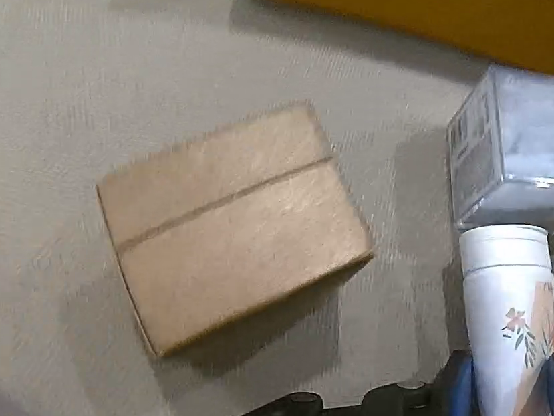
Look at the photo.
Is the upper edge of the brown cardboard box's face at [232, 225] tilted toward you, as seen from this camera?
No
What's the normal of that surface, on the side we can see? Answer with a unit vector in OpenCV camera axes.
x=0.06, y=-0.38, z=-0.92
